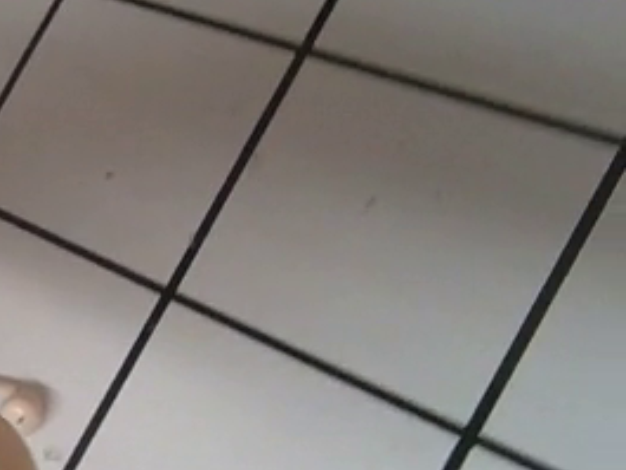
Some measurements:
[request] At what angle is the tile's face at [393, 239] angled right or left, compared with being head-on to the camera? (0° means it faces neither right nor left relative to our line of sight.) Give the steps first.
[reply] Normal (right, down, forward): x=-0.07, y=-0.31, z=-0.95
Result: 0 degrees
